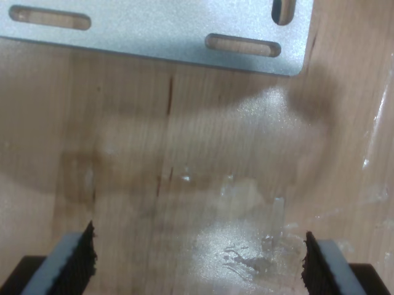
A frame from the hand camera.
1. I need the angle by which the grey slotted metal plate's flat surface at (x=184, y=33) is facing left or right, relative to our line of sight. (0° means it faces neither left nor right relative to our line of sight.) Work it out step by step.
Normal (right, down, forward): [0.04, 0.20, -0.98]
Result: 1 degree right
